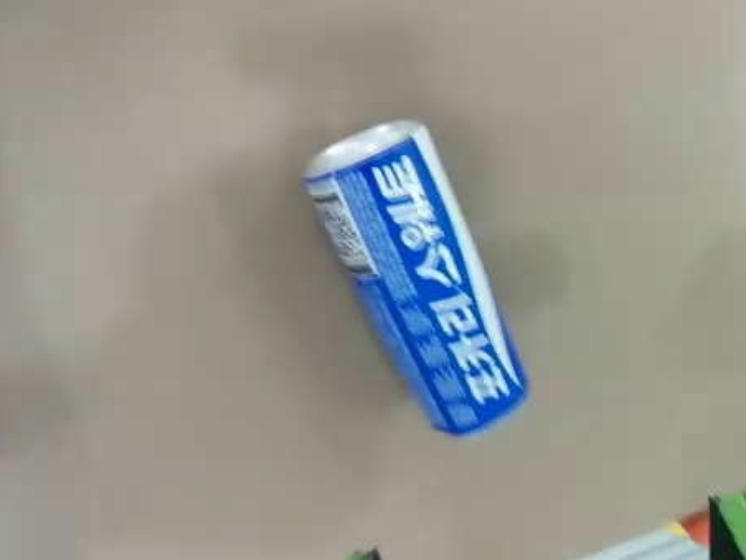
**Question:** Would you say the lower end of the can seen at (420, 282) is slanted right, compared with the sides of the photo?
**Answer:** yes

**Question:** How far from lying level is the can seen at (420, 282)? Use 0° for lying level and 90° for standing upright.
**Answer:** 2°

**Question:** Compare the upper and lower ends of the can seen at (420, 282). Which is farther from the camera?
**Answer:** the lower end

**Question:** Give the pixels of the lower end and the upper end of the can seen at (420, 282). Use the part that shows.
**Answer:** (488, 427) and (354, 134)

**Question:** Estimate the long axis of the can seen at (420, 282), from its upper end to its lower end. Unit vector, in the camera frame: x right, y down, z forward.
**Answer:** x=0.42, y=0.86, z=0.29

